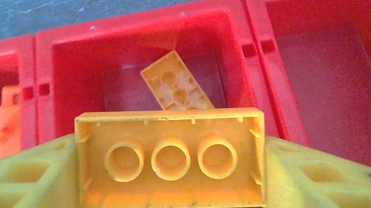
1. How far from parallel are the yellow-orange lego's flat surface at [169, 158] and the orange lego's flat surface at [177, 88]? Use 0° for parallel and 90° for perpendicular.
10°.
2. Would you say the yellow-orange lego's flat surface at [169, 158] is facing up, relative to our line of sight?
No.
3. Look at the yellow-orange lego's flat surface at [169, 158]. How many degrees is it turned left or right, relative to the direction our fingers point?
0°.
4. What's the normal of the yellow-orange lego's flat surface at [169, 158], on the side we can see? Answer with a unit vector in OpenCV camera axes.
(0.04, 0.19, -0.98)
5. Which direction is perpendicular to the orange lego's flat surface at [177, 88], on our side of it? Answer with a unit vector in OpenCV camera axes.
(0.00, 0.02, -1.00)
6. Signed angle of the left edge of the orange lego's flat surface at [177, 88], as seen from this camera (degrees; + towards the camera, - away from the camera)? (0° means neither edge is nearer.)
-2
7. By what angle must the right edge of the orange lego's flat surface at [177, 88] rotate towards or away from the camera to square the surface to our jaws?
Turn it away from the camera by 2°.
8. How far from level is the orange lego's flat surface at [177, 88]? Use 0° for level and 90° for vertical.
6°.
